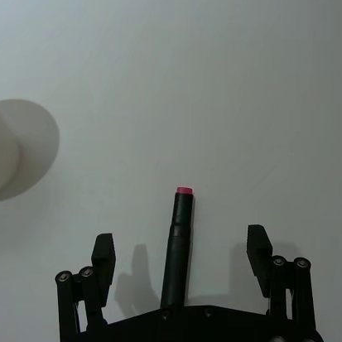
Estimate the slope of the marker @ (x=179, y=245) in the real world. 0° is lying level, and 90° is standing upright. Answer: 1°
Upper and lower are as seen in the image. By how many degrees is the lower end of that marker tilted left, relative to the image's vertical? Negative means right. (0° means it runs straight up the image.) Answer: 6
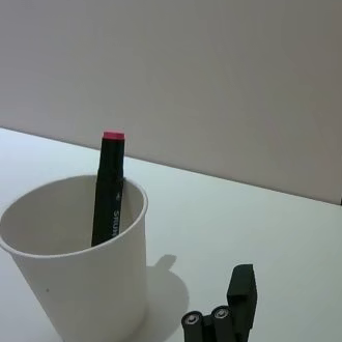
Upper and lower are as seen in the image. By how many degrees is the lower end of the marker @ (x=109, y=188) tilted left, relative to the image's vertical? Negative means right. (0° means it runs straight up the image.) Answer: 5
